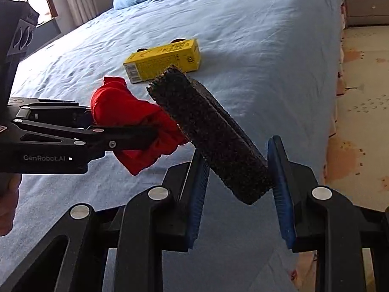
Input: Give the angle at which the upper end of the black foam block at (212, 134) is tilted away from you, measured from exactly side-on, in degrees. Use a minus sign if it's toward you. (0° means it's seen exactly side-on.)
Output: 2
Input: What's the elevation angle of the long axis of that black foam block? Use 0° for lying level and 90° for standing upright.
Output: 47 deg
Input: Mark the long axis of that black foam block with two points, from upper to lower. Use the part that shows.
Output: (162, 72) and (266, 193)
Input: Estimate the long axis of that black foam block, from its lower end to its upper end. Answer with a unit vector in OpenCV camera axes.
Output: [-0.64, -0.77, 0.04]
